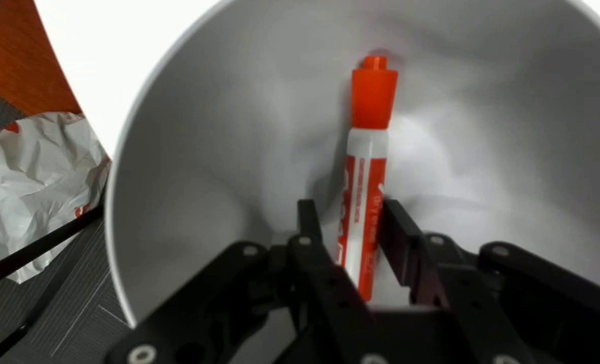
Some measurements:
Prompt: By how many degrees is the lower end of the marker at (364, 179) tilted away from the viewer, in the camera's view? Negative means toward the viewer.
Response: 11

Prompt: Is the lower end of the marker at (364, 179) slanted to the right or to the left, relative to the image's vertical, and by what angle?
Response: 5° left

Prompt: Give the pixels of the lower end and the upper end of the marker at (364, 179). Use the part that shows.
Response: (353, 299) and (375, 56)

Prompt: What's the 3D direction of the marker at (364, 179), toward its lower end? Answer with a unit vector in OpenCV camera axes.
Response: (-0.05, 0.98, 0.19)

